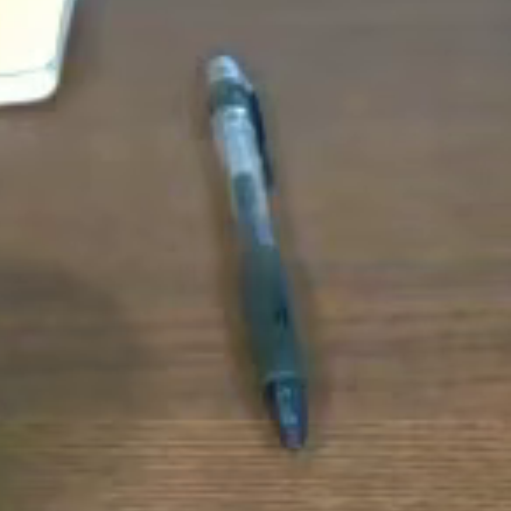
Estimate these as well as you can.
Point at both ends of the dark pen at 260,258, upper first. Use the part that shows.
226,54 and 292,450

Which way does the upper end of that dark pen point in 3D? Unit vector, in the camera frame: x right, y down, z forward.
x=-0.12, y=-0.68, z=0.73

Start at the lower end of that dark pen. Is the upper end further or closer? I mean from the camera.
Further.

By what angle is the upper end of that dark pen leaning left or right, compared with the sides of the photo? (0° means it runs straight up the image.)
9 deg left.

